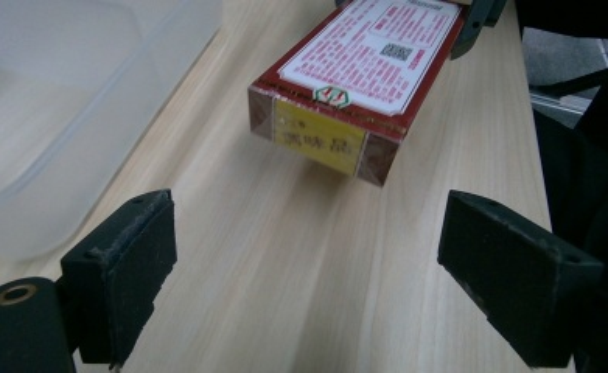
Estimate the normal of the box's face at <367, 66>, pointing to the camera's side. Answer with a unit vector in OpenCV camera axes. [0.04, -0.61, -0.79]
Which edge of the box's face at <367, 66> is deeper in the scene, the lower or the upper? Upper.
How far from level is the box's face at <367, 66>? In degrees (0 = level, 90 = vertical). 6 degrees.
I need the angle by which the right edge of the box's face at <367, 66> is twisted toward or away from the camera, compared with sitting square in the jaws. Toward by 1 degree.
